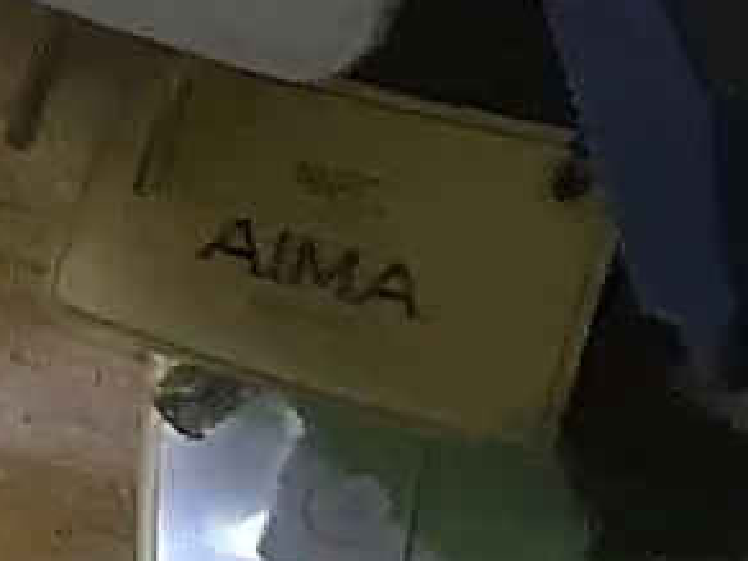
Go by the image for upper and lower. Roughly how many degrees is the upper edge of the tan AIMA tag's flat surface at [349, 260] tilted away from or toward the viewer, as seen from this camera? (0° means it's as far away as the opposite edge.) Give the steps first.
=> Normal (right, down, forward): x=-0.25, y=0.13, z=-0.96
Result: toward the viewer by 7°
